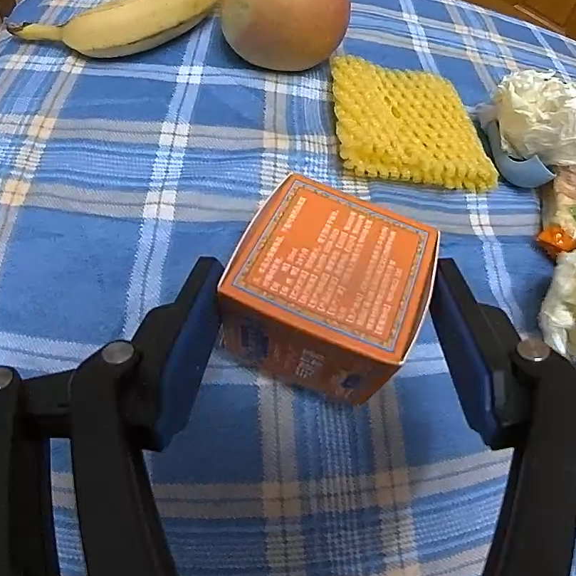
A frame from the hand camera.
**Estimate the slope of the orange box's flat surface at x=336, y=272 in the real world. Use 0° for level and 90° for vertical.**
7 degrees

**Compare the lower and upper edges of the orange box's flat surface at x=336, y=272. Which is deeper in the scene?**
upper

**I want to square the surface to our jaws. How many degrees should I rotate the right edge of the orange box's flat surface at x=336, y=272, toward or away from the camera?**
turn it toward the camera by 7 degrees

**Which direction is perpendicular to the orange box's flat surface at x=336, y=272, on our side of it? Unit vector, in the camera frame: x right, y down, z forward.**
(0.05, -0.45, -0.89)

